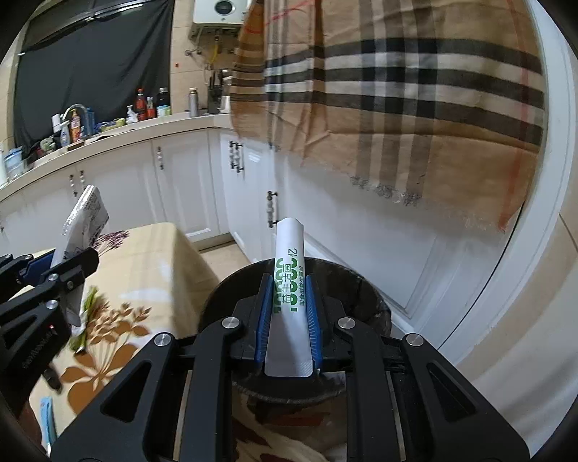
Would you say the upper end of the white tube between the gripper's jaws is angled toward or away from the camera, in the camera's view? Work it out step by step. Ends: upper (290, 218); lower (289, 377)
Axis, lower to upper (right, down, forward): x=0.01, y=-0.68, z=0.73
Result: Away from the camera
